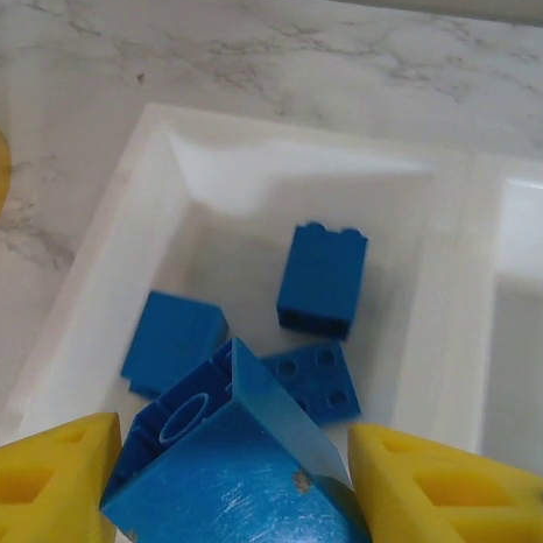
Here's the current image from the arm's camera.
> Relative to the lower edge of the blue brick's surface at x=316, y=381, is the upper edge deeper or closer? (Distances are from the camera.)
deeper
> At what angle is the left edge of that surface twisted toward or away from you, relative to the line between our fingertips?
toward me by 1°
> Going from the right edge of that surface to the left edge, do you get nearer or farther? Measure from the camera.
nearer
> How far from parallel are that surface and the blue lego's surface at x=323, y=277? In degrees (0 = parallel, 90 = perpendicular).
8°
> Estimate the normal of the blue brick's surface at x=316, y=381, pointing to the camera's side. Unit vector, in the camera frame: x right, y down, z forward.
[0.08, -0.40, -0.91]
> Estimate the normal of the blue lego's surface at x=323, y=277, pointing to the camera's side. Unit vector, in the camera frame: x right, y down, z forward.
[-0.07, -0.40, -0.92]
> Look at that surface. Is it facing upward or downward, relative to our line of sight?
upward
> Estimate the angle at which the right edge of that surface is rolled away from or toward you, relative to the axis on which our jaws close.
toward me by 7°
